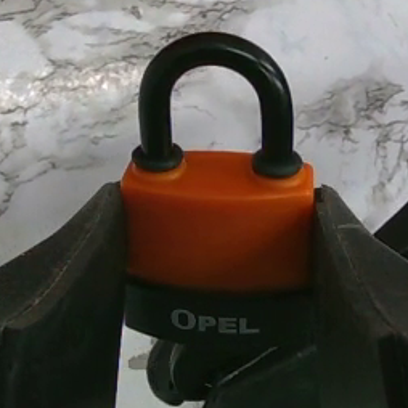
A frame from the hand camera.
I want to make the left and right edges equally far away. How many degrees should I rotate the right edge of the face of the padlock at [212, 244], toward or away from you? turn it away from me by 7 degrees
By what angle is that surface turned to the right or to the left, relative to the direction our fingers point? left by 4 degrees
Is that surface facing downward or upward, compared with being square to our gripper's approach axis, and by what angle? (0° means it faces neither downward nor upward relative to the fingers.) up by 40 degrees
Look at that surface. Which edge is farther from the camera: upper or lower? lower
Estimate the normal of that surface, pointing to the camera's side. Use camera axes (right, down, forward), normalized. [-0.13, 0.29, -0.95]
